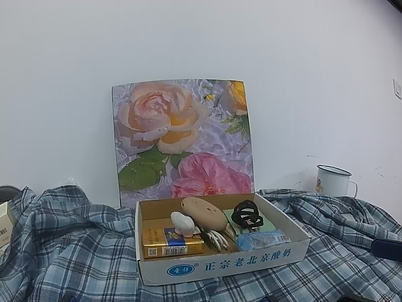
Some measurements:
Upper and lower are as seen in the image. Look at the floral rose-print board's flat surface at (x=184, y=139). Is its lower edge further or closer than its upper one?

Closer.

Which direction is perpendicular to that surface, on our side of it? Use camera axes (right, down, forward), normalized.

[0.18, -0.13, -0.98]

